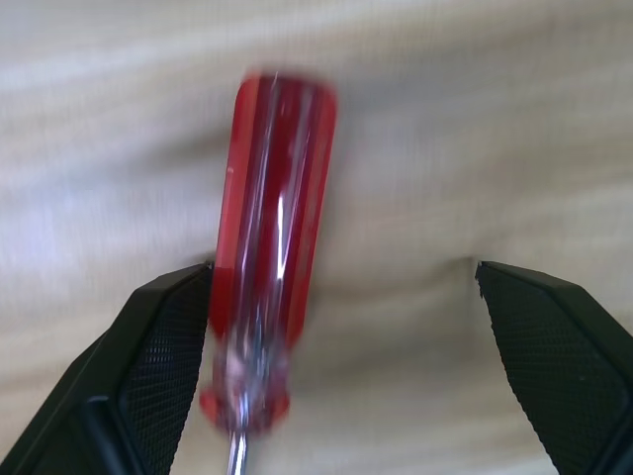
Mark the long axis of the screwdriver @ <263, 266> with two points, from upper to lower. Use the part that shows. <291, 74> and <234, 474>
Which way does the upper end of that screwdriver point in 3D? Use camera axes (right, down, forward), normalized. [0.16, -0.98, -0.16]
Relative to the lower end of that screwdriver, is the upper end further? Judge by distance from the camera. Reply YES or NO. NO
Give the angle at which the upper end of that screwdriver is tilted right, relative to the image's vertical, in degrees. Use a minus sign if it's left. 8
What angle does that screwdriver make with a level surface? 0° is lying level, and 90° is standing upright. 2°
